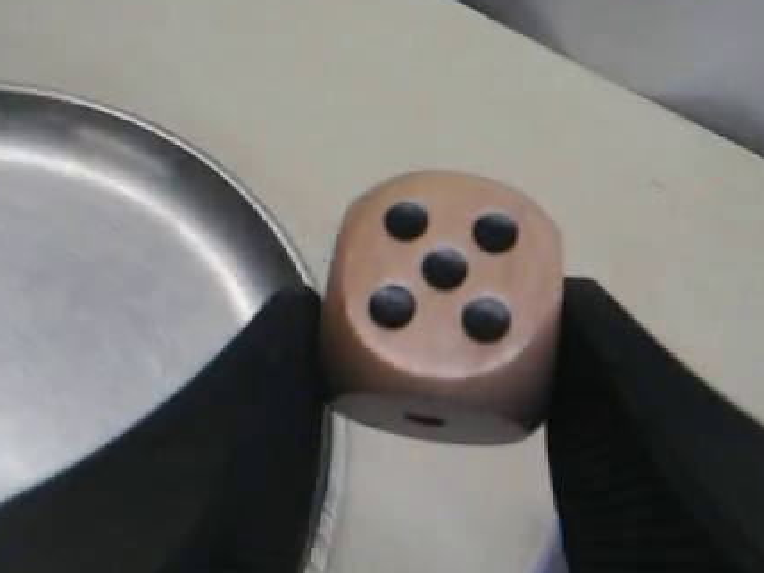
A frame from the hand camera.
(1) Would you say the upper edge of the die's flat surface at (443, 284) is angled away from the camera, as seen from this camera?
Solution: yep
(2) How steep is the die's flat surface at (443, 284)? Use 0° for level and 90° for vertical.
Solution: 15°
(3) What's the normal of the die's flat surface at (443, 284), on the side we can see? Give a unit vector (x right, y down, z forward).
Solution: (-0.02, -0.42, -0.91)
